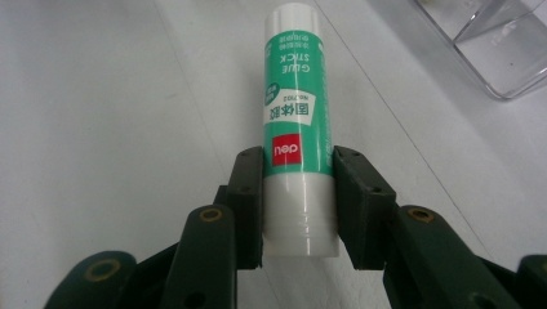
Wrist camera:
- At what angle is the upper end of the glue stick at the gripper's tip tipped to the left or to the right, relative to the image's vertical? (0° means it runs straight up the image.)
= 3° to the left
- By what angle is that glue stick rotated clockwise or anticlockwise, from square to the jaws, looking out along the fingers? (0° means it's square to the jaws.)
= 1° anticlockwise
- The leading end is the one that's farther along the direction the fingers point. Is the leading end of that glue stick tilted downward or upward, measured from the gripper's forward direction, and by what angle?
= 54° upward
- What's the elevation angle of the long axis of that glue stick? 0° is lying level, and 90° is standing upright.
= 1°
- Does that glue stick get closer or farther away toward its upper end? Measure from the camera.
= farther away
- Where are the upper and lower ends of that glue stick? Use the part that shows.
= (291,3) and (303,255)
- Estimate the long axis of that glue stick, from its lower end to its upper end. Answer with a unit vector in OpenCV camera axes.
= (-0.01, -0.95, 0.31)
